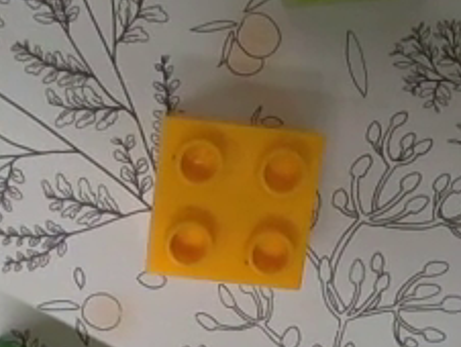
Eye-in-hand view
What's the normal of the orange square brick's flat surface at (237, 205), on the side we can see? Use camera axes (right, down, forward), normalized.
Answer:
x=0.06, y=0.11, z=-0.99
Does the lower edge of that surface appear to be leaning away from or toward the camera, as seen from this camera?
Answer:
Away.
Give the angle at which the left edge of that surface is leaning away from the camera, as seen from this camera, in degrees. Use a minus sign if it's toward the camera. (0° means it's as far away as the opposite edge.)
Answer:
-4
